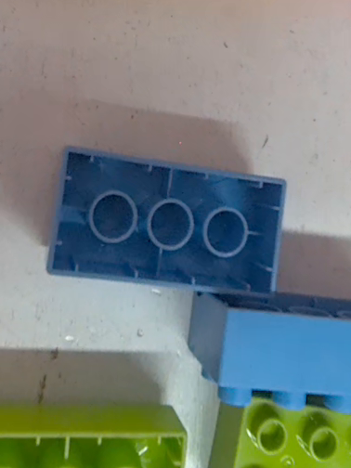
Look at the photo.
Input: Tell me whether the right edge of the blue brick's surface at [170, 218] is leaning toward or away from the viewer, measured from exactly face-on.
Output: Away.
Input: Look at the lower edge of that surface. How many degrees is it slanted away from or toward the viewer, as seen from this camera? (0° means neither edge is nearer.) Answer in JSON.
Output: {"direction": "away", "degrees": 5}
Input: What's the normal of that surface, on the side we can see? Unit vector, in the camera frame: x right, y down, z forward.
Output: [0.27, 0.11, -0.96]
